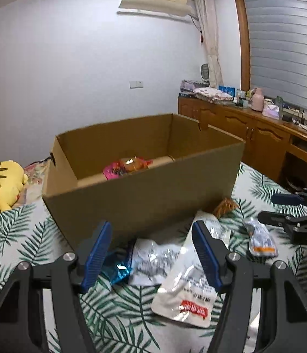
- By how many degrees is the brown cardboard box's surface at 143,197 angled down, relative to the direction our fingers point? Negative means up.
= 21
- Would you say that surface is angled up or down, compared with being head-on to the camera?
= Down.
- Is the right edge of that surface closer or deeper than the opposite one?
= Deeper.
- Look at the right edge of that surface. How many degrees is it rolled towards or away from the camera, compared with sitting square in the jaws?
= 27 degrees away.
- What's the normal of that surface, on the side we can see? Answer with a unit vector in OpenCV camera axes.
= [0.46, 0.51, -0.72]
